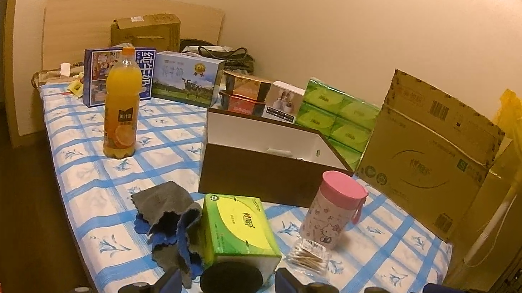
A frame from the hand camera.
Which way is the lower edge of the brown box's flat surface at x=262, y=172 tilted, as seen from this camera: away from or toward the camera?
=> Away from the camera.
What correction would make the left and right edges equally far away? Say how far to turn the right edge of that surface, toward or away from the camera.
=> Turn it 10 deg toward the camera.
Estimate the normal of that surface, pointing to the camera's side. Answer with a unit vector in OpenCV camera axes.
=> (0.15, 0.43, -0.89)
